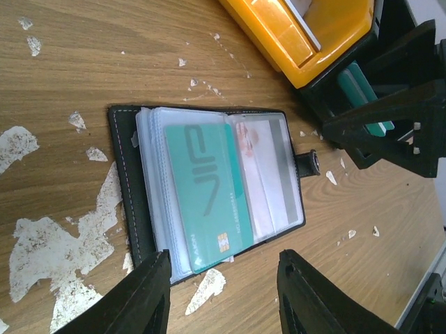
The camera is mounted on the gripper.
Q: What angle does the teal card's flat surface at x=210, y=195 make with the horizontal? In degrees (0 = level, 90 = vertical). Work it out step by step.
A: Normal (right, down, forward): (0.69, -0.18, -0.70)
Up: (0.64, -0.15, -0.75)
Result: 5°
